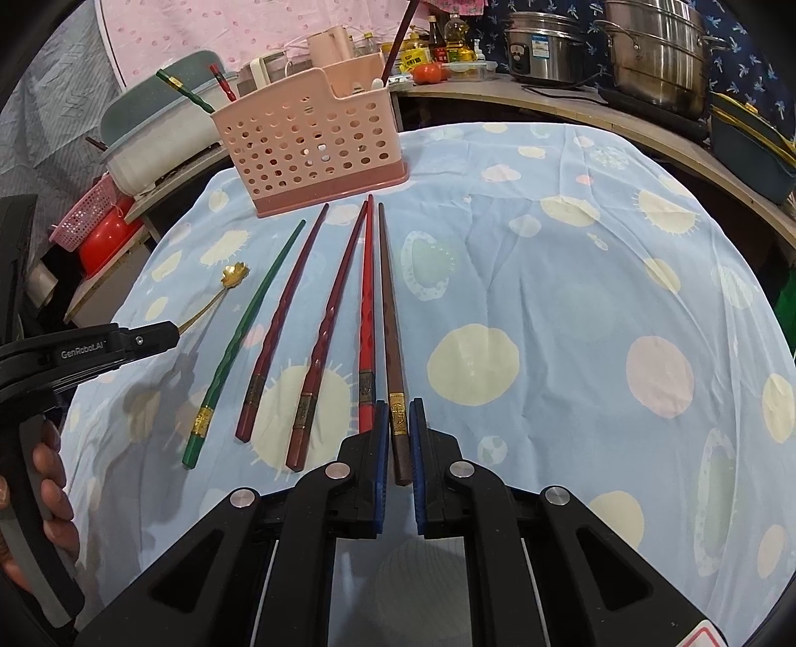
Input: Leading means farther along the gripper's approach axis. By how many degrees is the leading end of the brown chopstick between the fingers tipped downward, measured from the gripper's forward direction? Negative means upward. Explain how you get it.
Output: Ends: upper (381, 203); lower (405, 485)
Axis, lower to upper (right, down, forward): [-0.07, -0.68, 0.73]
Fingers: [0.01, -0.22, 0.98]
Result: -31
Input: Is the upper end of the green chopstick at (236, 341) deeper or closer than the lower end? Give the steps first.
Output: Ends: upper (305, 220); lower (186, 469)
Axis, lower to upper (right, down, forward): [0.12, -0.76, 0.64]
Result: Deeper.
